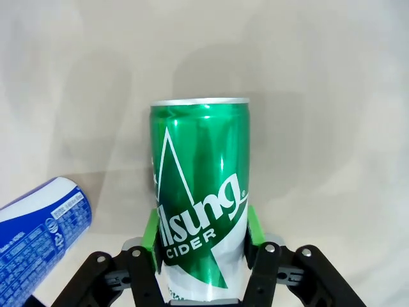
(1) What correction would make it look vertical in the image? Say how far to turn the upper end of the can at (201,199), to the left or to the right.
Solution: Turn it to the right by 1 deg
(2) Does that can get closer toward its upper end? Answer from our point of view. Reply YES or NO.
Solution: YES
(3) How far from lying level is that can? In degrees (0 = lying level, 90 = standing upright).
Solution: 1 deg
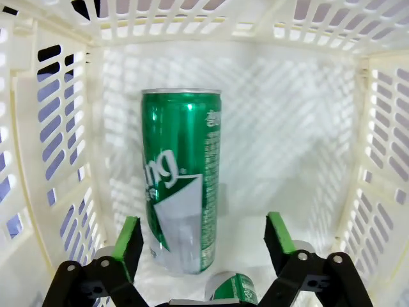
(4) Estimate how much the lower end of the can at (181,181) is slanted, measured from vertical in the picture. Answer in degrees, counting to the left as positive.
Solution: 2
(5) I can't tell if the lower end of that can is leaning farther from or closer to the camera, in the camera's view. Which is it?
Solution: Farther from the camera
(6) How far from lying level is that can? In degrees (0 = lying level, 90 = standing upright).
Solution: 2 deg
